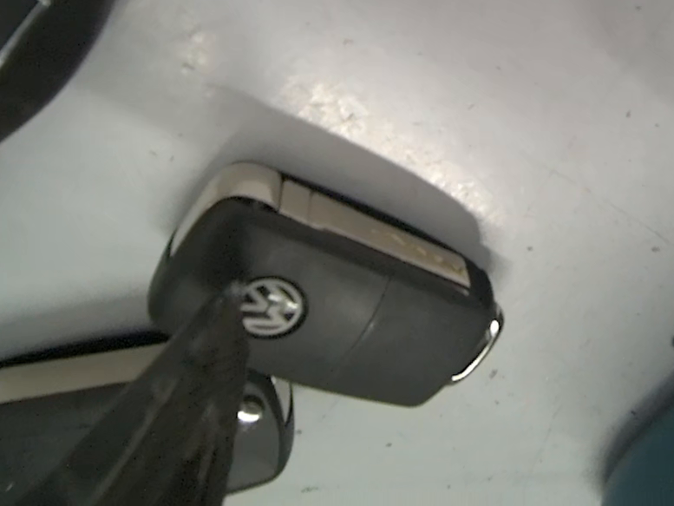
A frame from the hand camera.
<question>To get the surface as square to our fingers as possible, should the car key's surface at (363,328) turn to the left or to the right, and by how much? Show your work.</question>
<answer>Normal (right, down, forward): [0.03, 0.72, -0.69]
Fingers: [0.13, -0.76, 0.63]
Result: Turn it to the left by 9°</answer>
